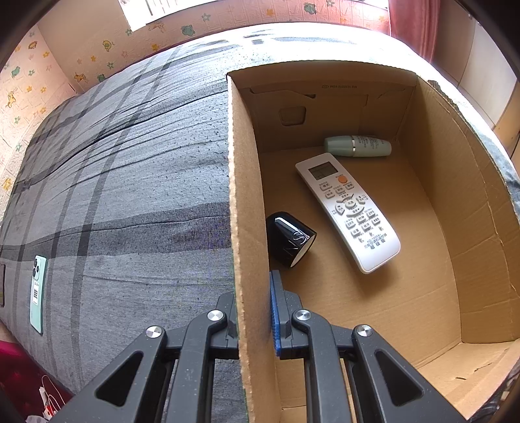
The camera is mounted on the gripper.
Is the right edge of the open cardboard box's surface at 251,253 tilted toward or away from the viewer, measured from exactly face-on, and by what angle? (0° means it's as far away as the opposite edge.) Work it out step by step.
Normal (right, down, forward): (0.93, -0.24, -0.27)
Result: 69° away from the viewer
